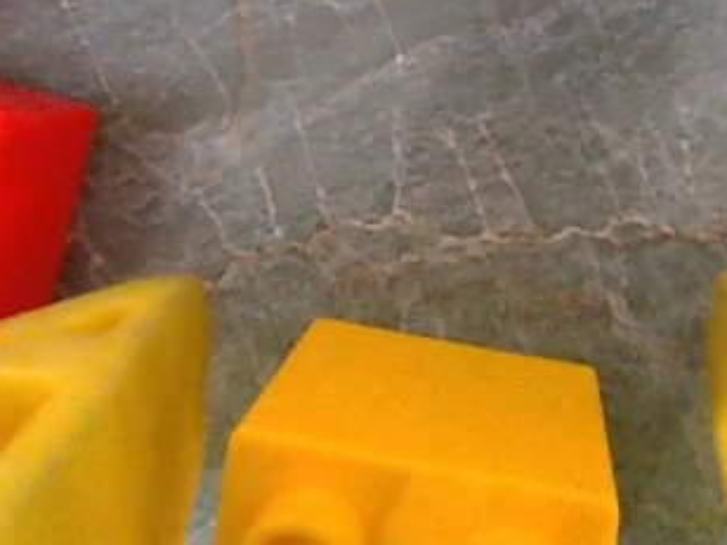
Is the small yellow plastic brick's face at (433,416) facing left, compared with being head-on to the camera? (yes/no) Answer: no
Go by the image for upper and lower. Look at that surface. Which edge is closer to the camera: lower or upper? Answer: lower
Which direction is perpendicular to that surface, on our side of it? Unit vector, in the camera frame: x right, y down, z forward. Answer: x=0.12, y=-0.94, z=-0.31
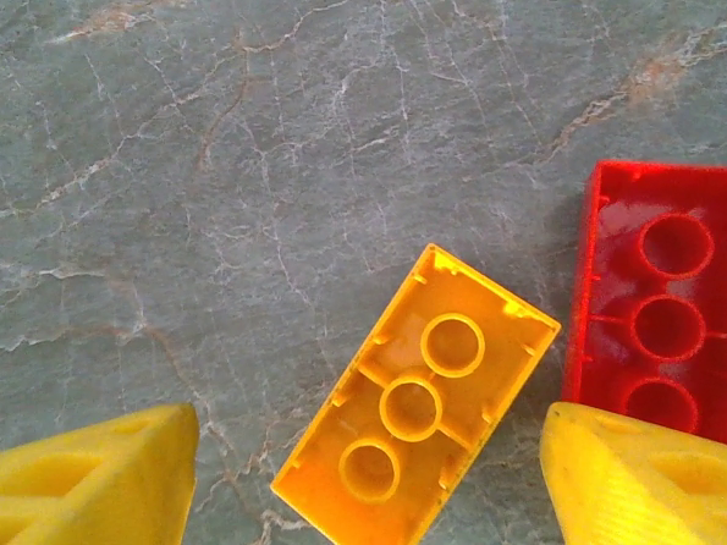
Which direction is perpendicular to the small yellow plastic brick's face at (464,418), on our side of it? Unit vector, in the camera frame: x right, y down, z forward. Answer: x=-0.24, y=-0.11, z=-0.96
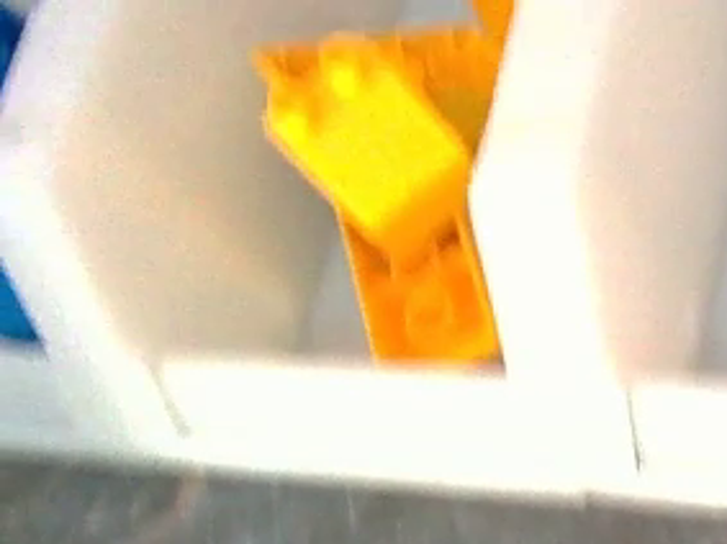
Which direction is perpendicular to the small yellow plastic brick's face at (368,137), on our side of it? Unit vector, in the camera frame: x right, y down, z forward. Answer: x=-0.34, y=-0.11, z=-0.93
